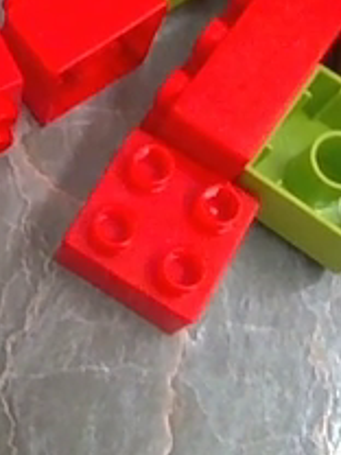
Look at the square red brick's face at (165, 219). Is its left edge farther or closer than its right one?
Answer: Closer
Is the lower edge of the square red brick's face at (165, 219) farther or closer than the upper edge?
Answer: Closer
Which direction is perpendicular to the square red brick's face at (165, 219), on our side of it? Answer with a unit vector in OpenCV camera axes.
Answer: [0.22, -0.18, -0.96]
